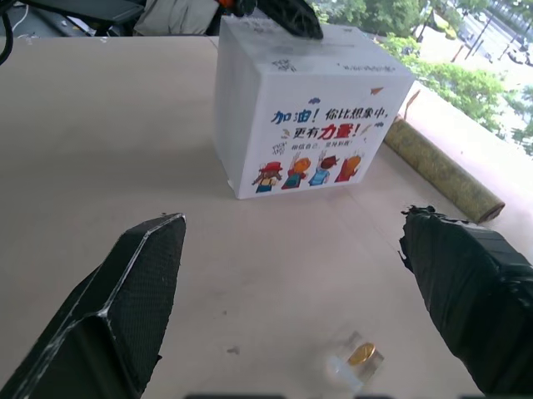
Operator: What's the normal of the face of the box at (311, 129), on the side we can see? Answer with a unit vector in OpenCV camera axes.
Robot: [0.34, 0.64, -0.69]
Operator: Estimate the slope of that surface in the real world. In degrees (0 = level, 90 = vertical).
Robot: 84°.
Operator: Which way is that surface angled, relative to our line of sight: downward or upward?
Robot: Down.
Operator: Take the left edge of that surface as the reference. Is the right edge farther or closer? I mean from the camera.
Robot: Farther.
